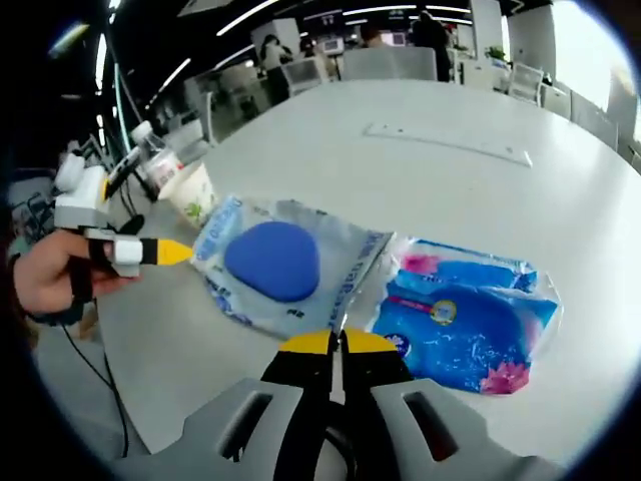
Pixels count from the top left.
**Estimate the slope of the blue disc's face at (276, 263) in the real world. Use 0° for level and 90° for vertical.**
3°

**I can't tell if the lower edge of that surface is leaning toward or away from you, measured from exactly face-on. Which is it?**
Toward me

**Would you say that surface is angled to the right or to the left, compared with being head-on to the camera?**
To the left

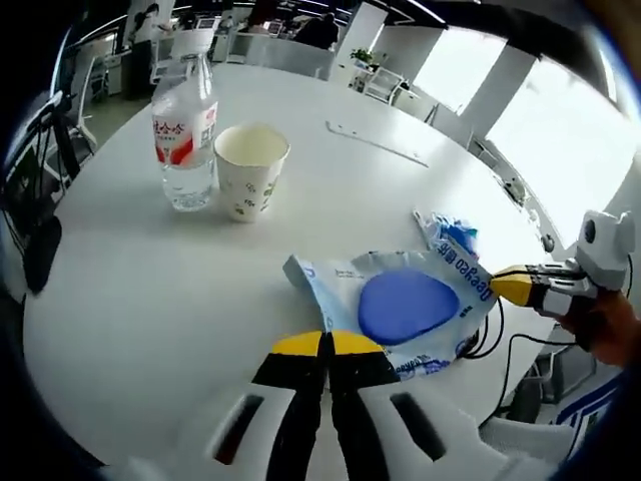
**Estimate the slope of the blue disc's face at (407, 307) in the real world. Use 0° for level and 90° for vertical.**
12°

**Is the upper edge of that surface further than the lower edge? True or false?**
True

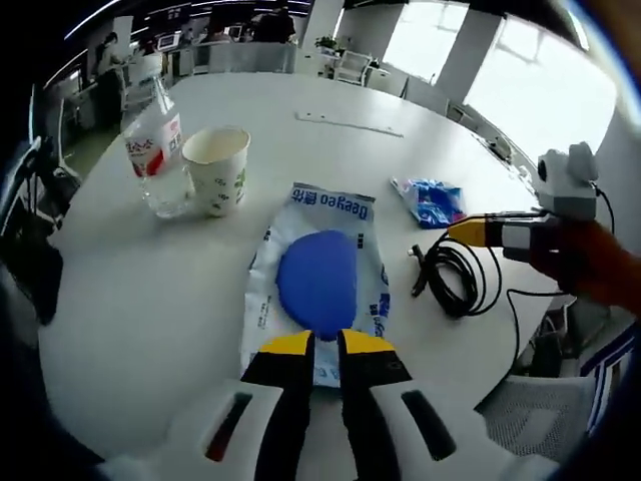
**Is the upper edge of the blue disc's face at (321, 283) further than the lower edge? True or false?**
True

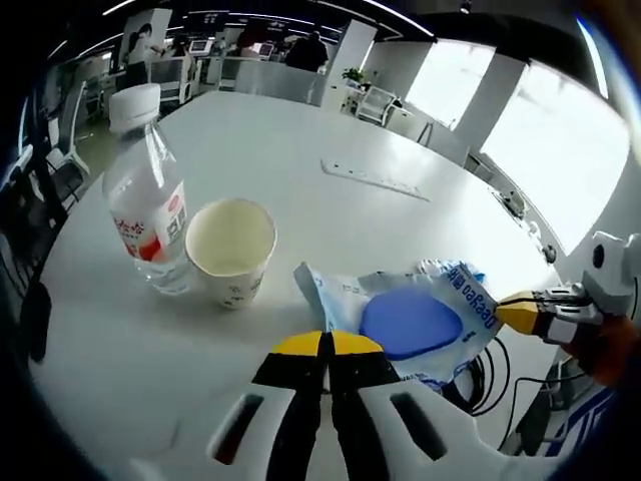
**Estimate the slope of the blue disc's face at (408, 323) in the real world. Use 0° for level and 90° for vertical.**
10°

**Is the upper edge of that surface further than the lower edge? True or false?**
True

